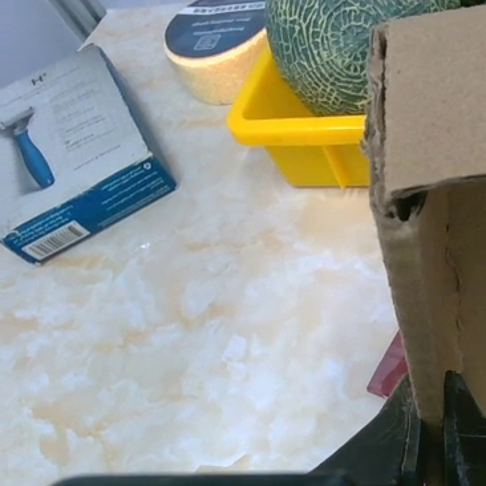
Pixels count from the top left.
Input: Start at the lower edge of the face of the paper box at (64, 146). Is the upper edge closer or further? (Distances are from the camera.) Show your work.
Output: Normal (right, down, forward): x=-0.44, y=-0.60, z=-0.67
Result: further
